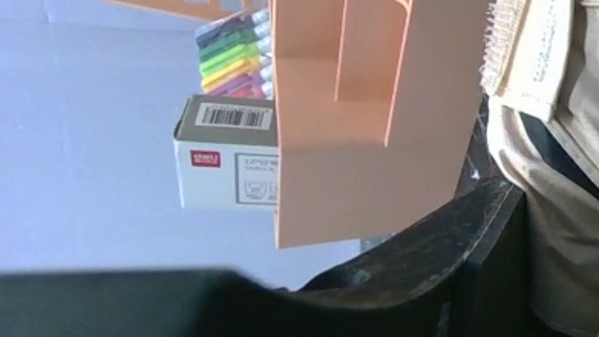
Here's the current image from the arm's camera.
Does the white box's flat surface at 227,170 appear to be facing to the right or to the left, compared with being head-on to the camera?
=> Left.
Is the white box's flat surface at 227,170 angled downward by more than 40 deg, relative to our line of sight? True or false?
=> True.
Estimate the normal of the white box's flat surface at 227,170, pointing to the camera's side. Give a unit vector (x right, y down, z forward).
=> x=-0.10, y=0.75, z=-0.65
